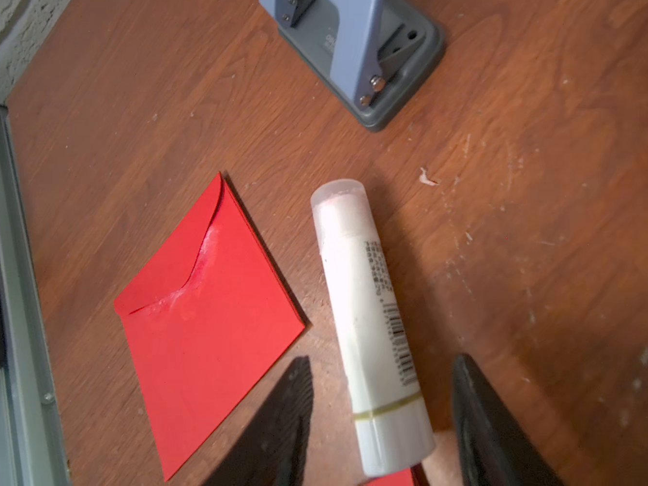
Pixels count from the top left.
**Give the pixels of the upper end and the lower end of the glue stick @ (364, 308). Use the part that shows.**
(334, 181) and (402, 469)

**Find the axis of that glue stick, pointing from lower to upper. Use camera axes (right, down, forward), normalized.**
[-0.22, -0.94, 0.25]

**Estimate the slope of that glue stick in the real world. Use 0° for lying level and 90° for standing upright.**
3 deg.

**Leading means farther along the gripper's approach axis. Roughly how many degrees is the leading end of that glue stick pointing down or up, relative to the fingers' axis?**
43 deg up.

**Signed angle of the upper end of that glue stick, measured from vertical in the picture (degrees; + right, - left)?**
-13

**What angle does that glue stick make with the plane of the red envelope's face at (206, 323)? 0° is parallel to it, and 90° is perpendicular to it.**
1 deg.

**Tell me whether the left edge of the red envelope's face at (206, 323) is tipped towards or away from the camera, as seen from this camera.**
Away from the camera.

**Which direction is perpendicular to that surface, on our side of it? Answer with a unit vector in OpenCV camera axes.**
[-0.57, -0.10, -0.81]

